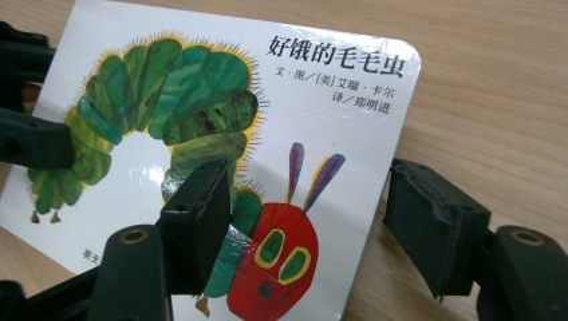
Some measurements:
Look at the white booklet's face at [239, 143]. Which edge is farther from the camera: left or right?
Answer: left
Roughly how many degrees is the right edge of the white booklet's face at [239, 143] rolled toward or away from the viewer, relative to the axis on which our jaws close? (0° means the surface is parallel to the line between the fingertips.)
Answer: 19° toward
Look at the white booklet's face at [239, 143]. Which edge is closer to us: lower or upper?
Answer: lower
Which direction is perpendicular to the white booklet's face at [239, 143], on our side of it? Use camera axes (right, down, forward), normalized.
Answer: [-0.31, -0.15, -0.94]
